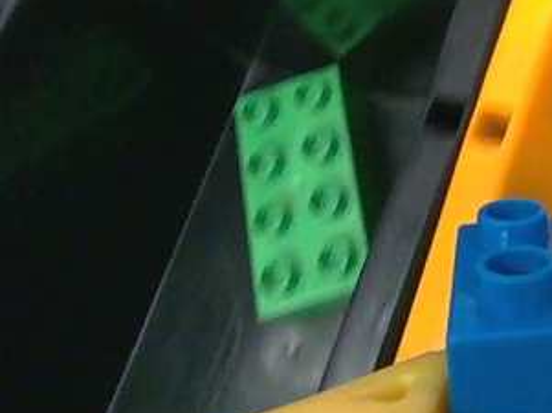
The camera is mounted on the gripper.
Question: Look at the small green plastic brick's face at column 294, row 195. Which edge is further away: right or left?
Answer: The left edge.

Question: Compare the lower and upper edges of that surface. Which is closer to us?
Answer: The lower edge.

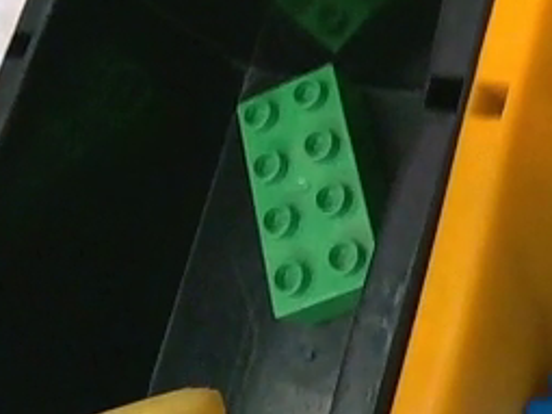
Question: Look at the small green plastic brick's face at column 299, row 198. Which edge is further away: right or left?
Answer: The left edge.

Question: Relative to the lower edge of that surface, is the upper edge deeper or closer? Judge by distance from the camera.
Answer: Deeper.

